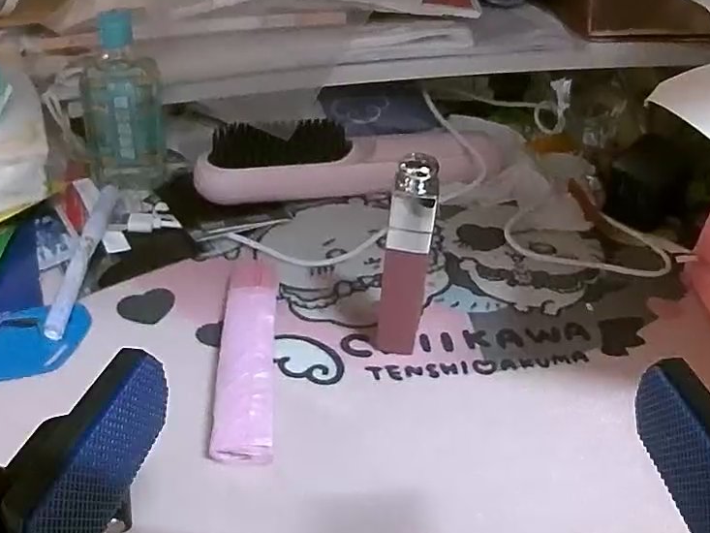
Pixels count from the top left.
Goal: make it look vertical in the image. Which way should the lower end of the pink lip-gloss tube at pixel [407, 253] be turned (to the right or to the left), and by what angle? turn it right by 8 degrees
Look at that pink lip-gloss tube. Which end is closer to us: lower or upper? upper
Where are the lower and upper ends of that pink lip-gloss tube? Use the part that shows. [393, 353] and [420, 153]
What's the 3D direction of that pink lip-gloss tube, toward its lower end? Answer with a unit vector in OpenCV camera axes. x=-0.06, y=0.80, z=0.60
